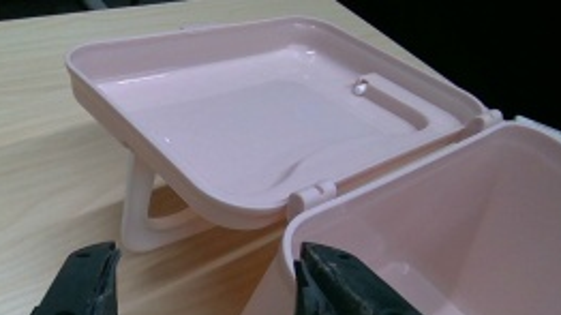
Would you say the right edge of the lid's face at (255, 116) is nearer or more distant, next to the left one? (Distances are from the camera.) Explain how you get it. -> Normal (right, down, forward): x=0.32, y=-0.78, z=-0.53
Result: More distant.
